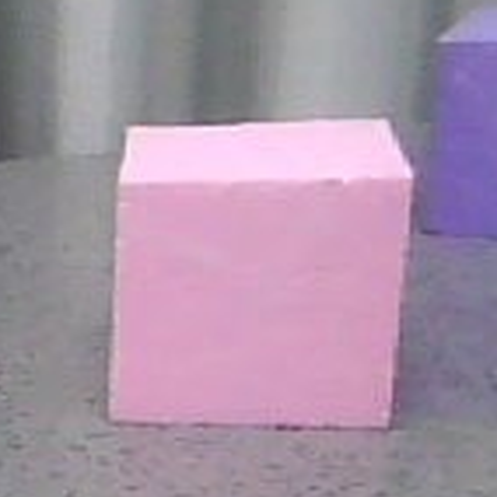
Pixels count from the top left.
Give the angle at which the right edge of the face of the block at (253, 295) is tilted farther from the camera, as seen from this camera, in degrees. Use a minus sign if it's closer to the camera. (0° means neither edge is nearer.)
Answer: 1
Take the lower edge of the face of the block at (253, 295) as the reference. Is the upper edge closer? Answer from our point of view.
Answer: Yes.
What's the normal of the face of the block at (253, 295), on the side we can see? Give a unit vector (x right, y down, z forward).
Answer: x=0.02, y=0.28, z=-0.96
